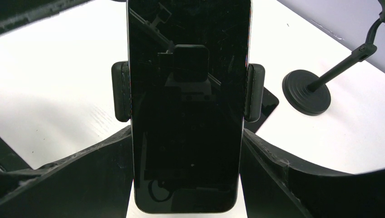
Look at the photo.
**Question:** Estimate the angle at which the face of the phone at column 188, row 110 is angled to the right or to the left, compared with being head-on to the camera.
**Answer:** 1° to the right

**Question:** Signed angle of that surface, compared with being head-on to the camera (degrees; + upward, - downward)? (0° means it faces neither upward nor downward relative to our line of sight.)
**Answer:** -11

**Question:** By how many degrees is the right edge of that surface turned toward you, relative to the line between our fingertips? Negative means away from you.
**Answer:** -2

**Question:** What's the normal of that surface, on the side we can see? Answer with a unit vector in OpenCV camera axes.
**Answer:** [0.04, 0.19, -0.98]

